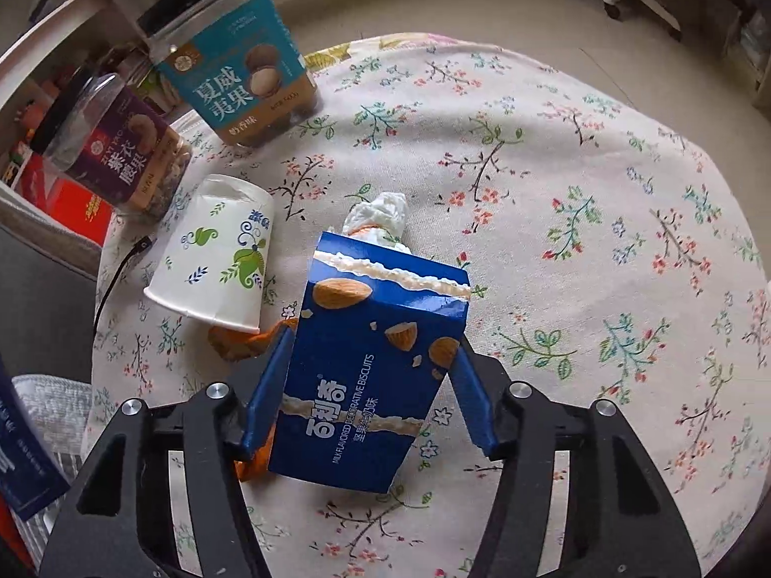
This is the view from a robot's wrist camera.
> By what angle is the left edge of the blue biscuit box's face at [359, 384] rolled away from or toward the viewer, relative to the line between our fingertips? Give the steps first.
Normal (right, down, forward): x=0.08, y=0.24, z=-0.97
Line between the fingertips: x=1.00, y=0.00, z=0.05
Result: 2° toward the viewer
